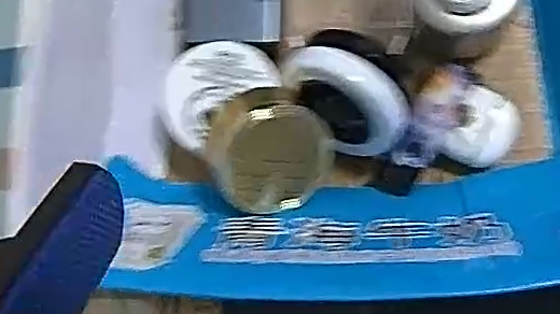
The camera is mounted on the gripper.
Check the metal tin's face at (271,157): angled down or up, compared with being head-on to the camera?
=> Down
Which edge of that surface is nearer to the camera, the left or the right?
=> Left
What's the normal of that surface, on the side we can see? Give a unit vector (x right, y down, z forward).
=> x=0.39, y=0.38, z=-0.84
